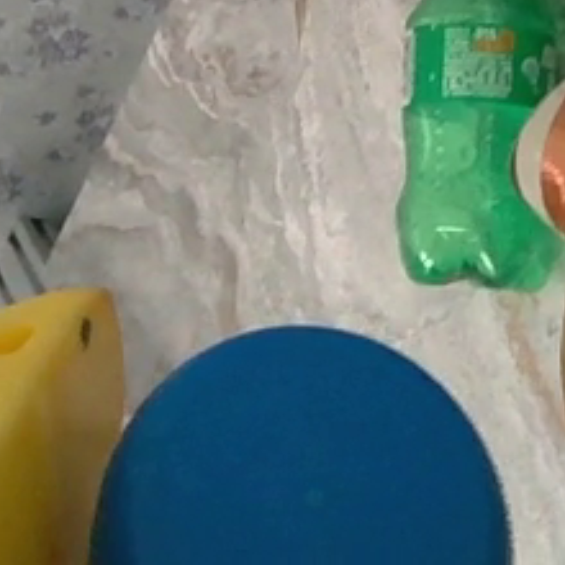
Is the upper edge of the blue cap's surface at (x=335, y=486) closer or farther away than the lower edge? farther away
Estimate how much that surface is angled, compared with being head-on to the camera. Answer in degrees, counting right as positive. -1
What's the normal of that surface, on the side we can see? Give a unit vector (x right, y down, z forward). (-0.06, -0.45, -0.89)
